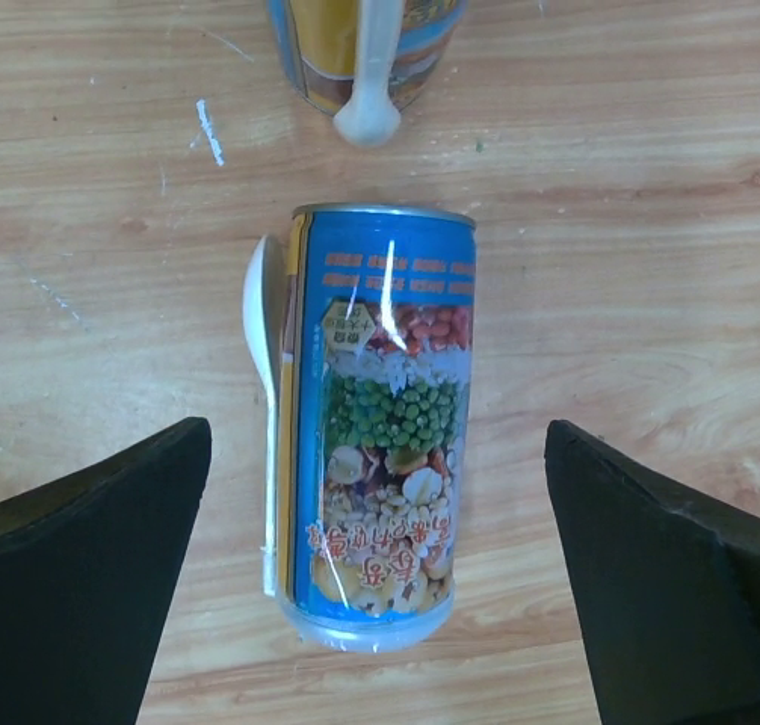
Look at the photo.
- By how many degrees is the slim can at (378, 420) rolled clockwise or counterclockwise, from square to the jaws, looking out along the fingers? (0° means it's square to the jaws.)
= 8 deg clockwise
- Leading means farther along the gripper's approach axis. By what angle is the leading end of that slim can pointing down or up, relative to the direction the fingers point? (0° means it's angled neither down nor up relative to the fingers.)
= 47 deg up
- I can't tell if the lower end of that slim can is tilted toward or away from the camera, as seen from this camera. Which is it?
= Away
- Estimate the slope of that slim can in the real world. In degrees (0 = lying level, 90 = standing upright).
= 1 deg
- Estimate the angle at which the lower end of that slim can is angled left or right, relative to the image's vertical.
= 6 deg left
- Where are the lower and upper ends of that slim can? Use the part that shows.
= (355, 650) and (398, 206)
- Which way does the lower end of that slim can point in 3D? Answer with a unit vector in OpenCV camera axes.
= (-0.10, 0.99, 0.12)
